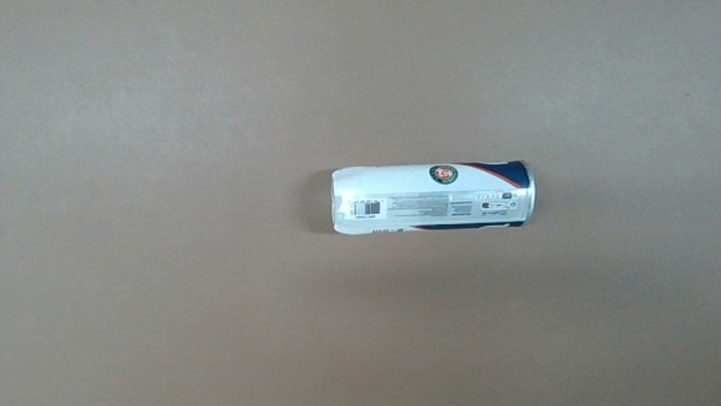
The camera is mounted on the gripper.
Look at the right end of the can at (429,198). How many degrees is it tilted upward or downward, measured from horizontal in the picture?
3 degrees upward
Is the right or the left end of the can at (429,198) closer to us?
the left end
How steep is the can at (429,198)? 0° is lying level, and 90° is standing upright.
1 degree
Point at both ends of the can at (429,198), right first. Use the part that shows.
(534,193) and (332,203)
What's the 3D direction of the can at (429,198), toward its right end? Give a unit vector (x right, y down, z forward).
[0.99, -0.05, 0.10]
